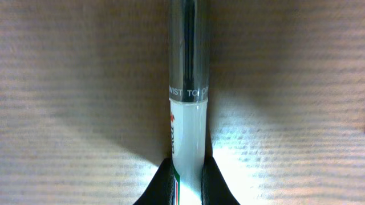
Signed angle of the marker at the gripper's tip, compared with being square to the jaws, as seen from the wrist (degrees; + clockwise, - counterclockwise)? 0
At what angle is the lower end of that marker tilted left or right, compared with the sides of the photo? left by 1 degree
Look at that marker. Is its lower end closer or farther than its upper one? farther
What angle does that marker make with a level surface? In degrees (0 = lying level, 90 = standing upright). 6 degrees
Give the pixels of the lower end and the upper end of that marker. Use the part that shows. (x=186, y=204) and (x=189, y=0)
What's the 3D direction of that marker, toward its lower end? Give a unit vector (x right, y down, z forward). [-0.01, 0.96, 0.28]
